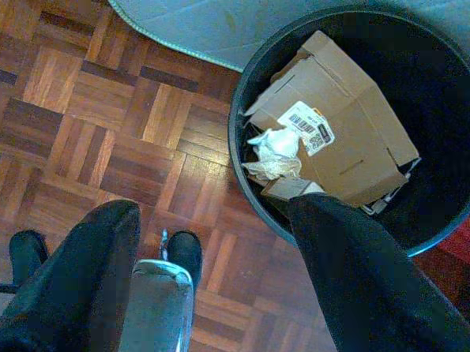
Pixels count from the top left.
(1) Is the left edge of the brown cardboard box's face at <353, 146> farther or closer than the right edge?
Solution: Farther
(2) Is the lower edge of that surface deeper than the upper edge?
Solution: No
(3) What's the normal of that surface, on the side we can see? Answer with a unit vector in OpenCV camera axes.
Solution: x=-0.75, y=-0.08, z=-0.66
